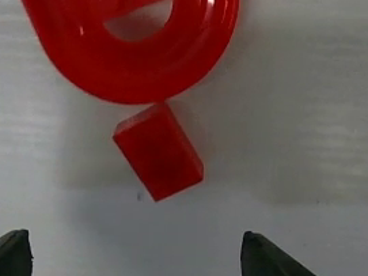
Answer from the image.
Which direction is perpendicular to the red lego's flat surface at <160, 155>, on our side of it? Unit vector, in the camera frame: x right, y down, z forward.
x=-0.05, y=0.36, z=-0.93

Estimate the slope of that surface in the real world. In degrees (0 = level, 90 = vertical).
5 degrees

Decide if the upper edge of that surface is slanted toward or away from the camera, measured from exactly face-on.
toward

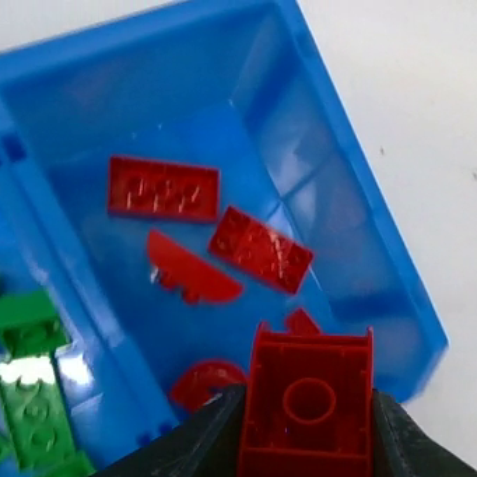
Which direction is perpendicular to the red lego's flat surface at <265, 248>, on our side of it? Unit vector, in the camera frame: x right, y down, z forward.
x=0.15, y=0.00, z=-0.99

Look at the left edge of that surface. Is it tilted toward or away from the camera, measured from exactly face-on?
toward

